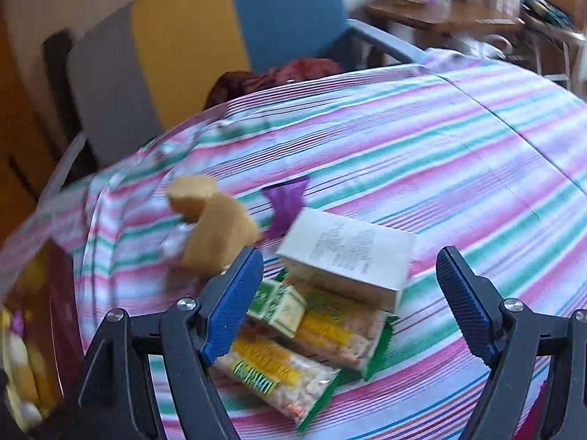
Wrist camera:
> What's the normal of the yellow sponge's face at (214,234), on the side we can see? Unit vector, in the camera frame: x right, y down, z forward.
[-0.26, -0.41, -0.87]
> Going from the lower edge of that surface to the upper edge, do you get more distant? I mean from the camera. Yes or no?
yes
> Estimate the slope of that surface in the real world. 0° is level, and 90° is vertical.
13 deg
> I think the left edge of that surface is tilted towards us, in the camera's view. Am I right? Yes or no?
no
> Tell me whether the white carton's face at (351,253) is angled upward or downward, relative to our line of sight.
up
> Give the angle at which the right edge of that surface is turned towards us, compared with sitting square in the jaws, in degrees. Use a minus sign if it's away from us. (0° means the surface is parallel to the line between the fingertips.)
7
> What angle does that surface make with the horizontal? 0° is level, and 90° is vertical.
1 deg
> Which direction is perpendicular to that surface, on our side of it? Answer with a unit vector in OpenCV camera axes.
[-0.27, -0.59, -0.76]
